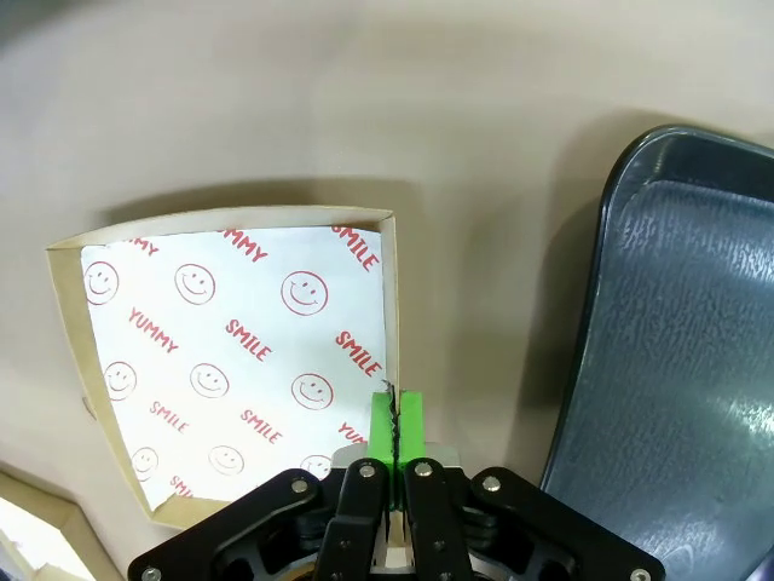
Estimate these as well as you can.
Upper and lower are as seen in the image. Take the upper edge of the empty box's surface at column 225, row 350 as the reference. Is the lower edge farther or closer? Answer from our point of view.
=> Farther.
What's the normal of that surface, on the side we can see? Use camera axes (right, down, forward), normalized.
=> (-0.04, 0.32, -0.94)
